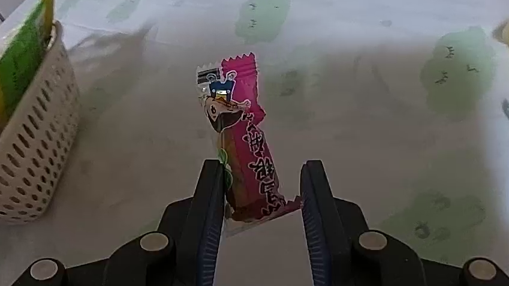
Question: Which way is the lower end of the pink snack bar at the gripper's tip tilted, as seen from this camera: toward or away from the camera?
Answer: toward the camera

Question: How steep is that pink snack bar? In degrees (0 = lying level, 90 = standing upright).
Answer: 20 degrees

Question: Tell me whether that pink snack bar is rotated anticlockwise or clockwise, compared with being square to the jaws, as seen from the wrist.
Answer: anticlockwise

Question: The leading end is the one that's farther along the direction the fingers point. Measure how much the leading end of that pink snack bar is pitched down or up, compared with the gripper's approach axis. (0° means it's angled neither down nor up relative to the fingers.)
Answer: 47 degrees up

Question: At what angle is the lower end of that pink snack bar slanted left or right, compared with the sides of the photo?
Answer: 11 degrees right

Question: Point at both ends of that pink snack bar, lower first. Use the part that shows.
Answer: (x=259, y=227) and (x=225, y=57)

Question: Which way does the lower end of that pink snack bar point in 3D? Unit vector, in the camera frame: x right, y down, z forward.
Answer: [0.19, 0.93, -0.30]

